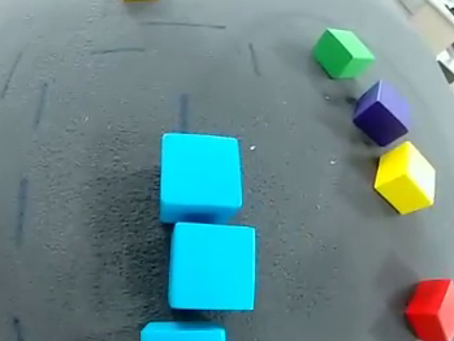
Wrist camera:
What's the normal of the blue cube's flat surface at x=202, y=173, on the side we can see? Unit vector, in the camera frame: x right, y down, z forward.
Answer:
x=0.23, y=-0.43, z=-0.87
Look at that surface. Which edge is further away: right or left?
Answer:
Right
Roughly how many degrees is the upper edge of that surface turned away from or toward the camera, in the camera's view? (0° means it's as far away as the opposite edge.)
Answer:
Away by 25 degrees
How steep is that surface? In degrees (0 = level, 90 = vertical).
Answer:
1 degree
